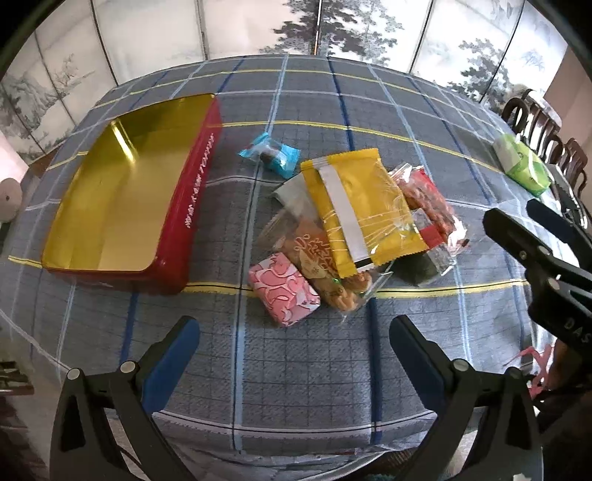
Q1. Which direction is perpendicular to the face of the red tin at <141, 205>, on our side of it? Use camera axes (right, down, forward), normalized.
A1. (0.04, -0.44, -0.90)

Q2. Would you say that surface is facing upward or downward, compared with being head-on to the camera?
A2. Upward

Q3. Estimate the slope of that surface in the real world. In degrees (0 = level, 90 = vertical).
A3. 1 degree

